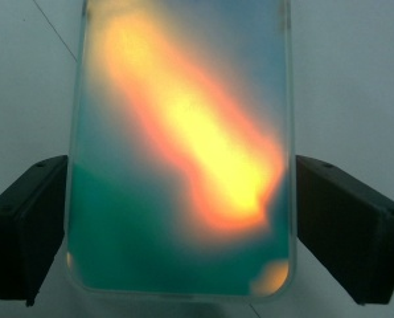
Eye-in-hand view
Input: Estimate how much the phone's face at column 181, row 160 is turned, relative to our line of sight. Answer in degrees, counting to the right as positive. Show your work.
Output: Normal (right, down, forward): (0.14, -0.18, -0.97)
Result: 5
